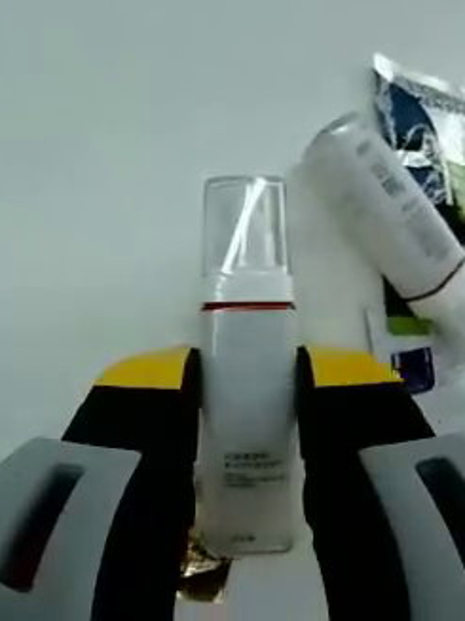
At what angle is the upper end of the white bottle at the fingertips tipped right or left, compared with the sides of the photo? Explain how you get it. Ends: upper (244, 177); lower (246, 555)
Result: 0 degrees
